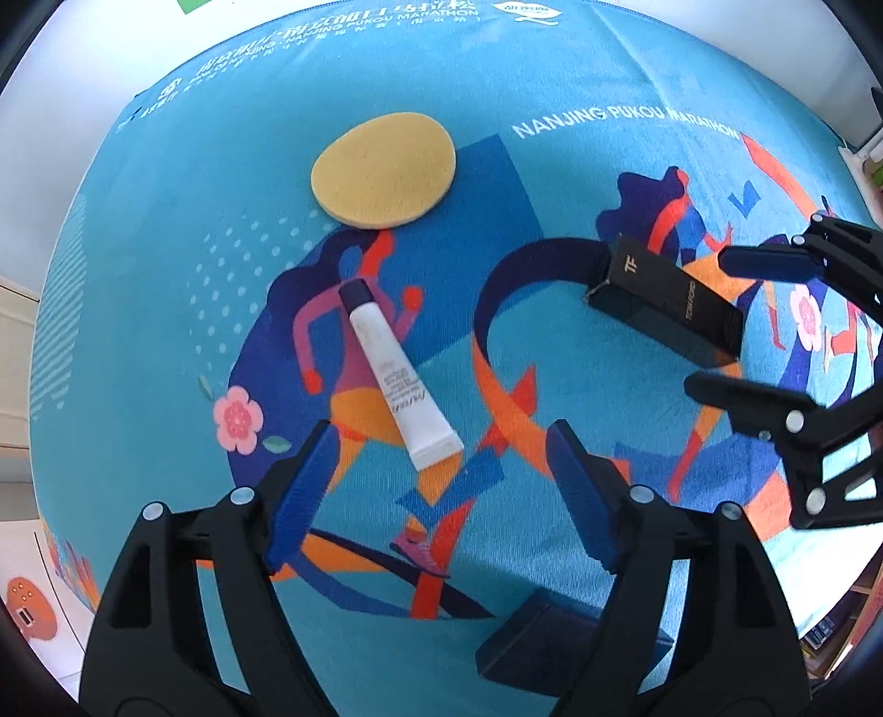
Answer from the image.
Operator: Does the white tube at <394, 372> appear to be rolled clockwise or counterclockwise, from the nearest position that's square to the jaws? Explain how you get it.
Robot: Ends: upper <348, 281>; lower <442, 462>
Axis, lower to upper (right, down, forward): (-0.48, -0.86, 0.17)
Fingers: (0.00, -0.30, 0.95)
Result: counterclockwise
